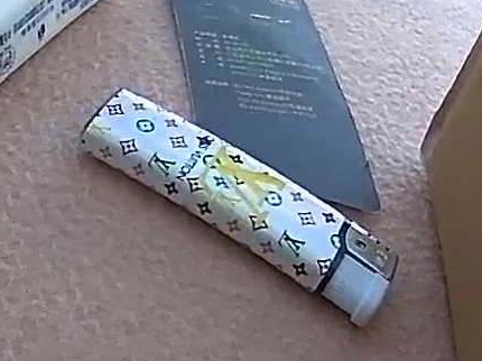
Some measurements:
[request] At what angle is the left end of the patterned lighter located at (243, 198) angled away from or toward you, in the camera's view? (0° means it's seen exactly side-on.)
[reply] Away by 7°.
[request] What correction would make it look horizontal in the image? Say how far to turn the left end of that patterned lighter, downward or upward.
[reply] Turn it down by 32°.
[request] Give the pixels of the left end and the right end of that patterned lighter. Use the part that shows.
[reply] (91, 114) and (386, 296)
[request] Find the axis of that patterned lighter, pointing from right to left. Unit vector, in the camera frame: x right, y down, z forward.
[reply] [-0.86, -0.49, 0.13]
